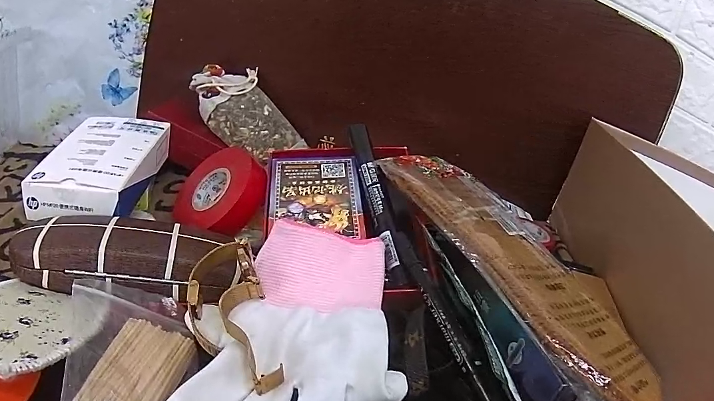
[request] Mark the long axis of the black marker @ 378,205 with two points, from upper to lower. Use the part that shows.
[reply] 354,124 and 400,288
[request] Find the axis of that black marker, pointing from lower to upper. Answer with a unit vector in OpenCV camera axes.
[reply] (-0.19, -0.74, 0.65)
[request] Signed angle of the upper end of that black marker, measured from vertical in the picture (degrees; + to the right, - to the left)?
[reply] -16
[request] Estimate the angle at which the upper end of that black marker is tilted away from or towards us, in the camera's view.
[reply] away by 41 degrees
